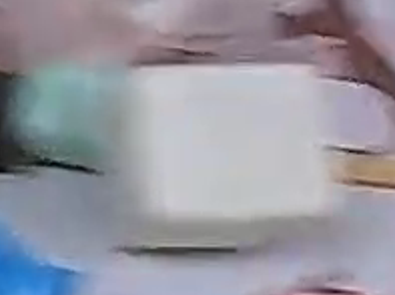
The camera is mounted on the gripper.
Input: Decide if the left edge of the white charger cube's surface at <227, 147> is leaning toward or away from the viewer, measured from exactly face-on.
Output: Toward.
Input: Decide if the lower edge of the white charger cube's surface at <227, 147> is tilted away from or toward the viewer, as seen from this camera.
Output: Toward.
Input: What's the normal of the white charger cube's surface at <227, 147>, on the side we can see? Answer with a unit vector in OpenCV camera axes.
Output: x=0.31, y=-0.32, z=-0.89
